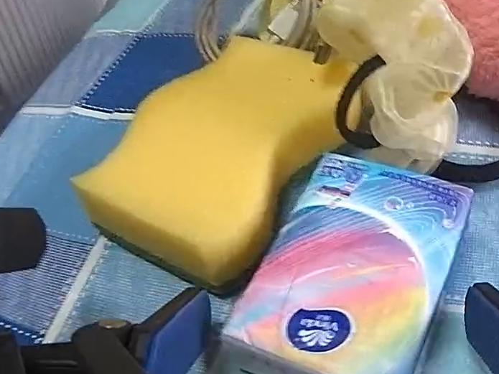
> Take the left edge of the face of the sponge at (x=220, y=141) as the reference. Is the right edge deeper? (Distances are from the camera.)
nope
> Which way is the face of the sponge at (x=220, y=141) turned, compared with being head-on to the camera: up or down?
up
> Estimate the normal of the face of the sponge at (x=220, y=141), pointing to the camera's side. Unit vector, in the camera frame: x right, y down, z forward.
x=-0.17, y=-0.66, z=-0.73
